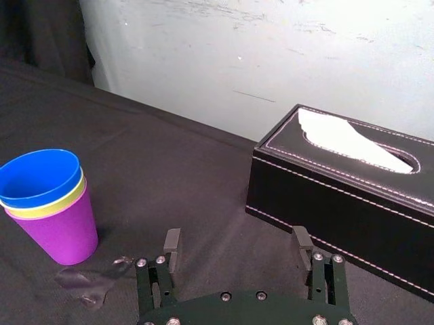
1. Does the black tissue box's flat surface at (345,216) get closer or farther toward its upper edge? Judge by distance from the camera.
Closer.
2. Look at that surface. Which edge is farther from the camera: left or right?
Left.
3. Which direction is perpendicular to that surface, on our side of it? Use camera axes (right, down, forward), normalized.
(-0.56, 0.51, -0.65)
